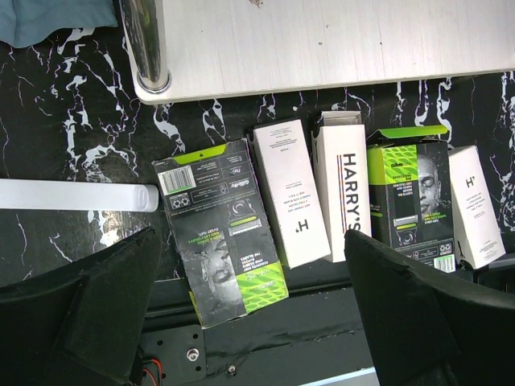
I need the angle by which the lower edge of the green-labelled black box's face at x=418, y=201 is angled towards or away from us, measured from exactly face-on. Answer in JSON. {"direction": "away", "degrees": 5}
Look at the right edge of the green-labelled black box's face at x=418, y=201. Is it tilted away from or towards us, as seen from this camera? away
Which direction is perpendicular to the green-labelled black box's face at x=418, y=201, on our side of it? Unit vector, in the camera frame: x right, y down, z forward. (0.25, 0.04, -0.97)
